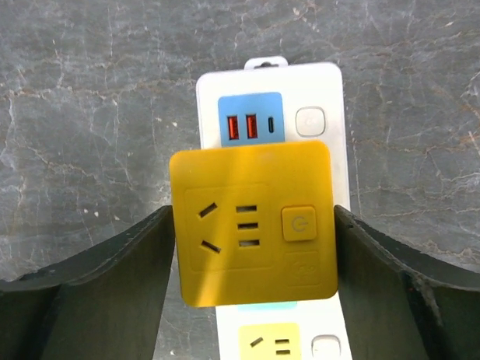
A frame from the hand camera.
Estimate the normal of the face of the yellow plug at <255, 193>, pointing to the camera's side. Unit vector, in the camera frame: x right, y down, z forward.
[-0.10, 0.04, -0.99]
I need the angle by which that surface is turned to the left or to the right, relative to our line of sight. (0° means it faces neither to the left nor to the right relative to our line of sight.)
left by 3 deg
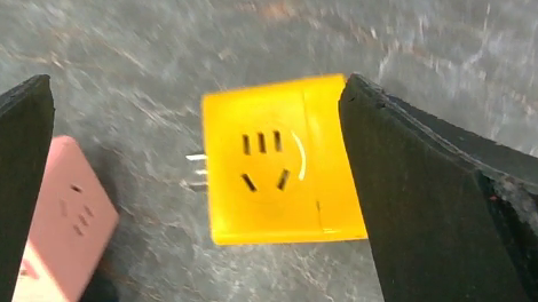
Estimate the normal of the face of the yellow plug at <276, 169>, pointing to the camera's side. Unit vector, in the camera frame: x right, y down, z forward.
[-0.28, -0.06, -0.96]
